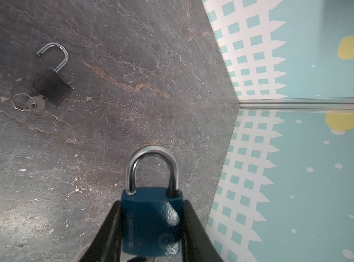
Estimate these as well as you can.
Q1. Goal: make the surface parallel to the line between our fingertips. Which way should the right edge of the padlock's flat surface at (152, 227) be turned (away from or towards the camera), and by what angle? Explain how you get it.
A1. Normal (right, down, forward): x=0.19, y=0.15, z=-0.97
Line between the fingertips: x=0.98, y=-0.01, z=0.19
Result: 0°.

